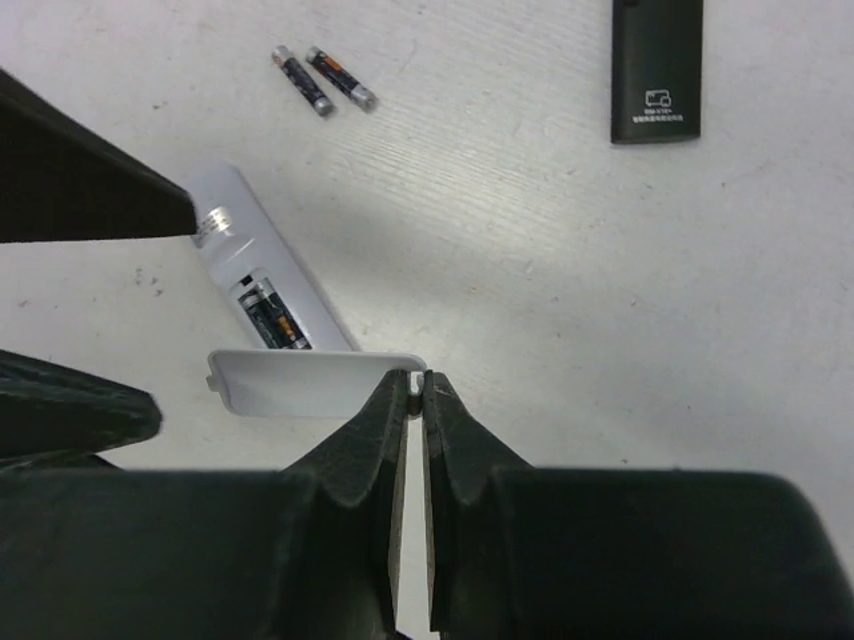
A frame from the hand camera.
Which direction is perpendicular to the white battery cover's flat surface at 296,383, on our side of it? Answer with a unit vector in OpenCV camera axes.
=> (-0.04, 0.59, -0.80)
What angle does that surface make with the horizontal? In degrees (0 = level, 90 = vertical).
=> 33 degrees
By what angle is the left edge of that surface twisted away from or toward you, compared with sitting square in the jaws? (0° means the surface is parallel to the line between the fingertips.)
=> 3 degrees away from me
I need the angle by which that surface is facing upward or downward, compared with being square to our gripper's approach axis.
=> 13 degrees upward
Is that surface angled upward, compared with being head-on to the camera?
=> no
